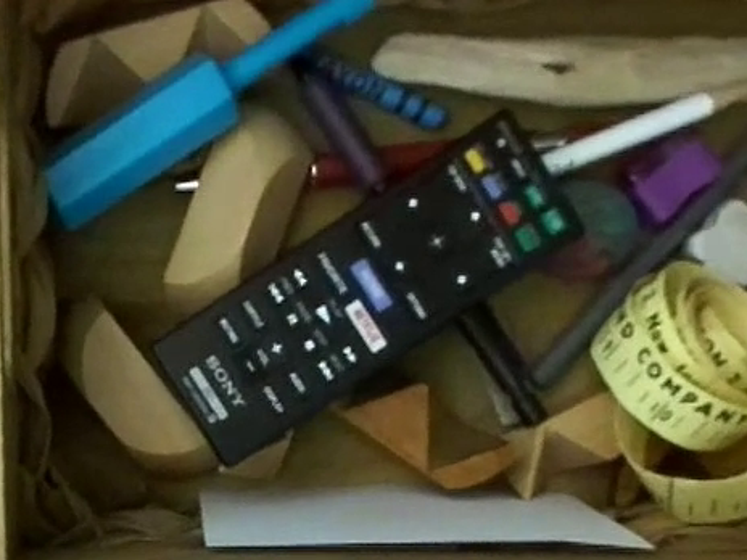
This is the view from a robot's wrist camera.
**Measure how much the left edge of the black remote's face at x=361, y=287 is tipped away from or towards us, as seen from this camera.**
towards by 9 deg

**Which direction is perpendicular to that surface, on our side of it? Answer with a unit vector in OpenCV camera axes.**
(0.16, -0.03, -0.99)

